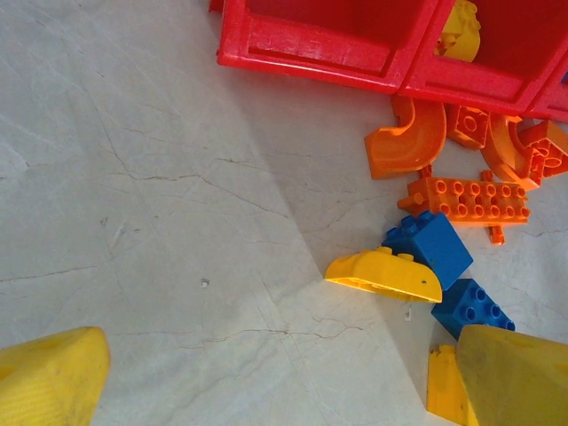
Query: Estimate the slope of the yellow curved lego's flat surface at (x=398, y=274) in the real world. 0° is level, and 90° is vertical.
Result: 1°.
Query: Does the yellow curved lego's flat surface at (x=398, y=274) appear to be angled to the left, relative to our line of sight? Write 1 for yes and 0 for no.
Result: 0
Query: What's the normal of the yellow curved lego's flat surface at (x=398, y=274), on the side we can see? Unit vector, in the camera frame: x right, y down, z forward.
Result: (0.36, -0.21, -0.91)
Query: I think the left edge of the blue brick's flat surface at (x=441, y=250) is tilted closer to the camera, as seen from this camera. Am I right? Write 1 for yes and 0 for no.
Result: 1
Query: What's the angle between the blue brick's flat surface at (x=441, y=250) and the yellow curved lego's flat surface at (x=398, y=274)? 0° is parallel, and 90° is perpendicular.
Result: 1°.
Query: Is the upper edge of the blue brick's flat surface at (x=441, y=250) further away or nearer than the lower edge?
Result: Further away.
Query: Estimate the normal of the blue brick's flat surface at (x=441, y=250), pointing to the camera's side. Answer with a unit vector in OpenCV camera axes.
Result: (0.35, -0.21, -0.92)
